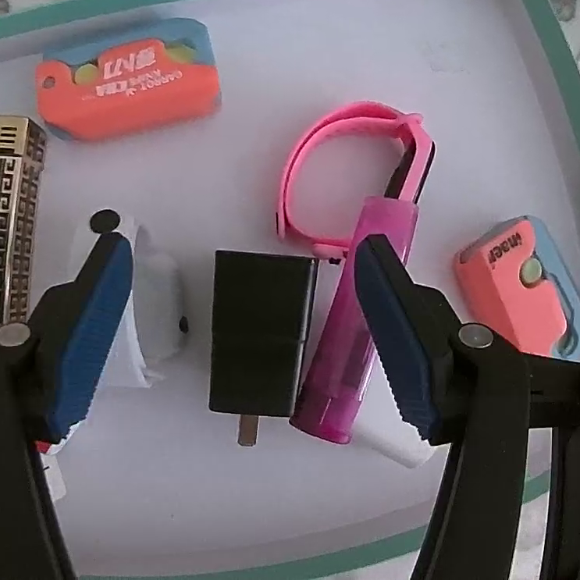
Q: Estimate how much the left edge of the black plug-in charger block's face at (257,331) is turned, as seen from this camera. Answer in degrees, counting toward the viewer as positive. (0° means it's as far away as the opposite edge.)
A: -5
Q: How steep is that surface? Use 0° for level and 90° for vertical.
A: 11°.
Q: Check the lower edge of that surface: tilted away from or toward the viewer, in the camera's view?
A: Away.
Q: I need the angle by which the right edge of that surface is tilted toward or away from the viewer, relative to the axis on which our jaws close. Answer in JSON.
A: {"direction": "toward", "degrees": 7}
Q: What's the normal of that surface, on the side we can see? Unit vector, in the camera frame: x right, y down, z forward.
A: [-0.02, 0.17, -0.99]
